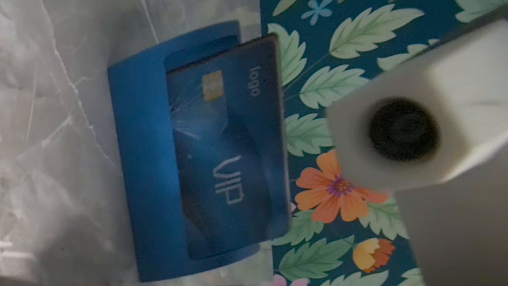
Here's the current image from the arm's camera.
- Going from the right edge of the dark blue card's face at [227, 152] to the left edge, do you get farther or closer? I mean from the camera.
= Closer.
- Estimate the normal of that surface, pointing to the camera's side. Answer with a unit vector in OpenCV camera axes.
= [0.43, -0.10, -0.90]
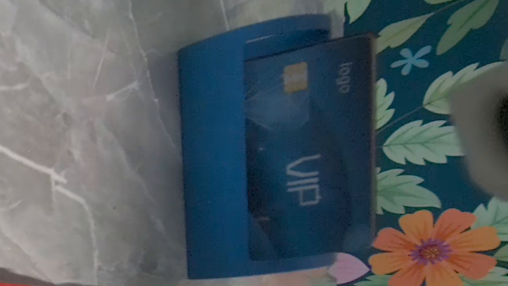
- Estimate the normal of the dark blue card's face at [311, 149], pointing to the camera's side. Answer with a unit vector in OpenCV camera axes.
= [0.35, -0.20, -0.91]
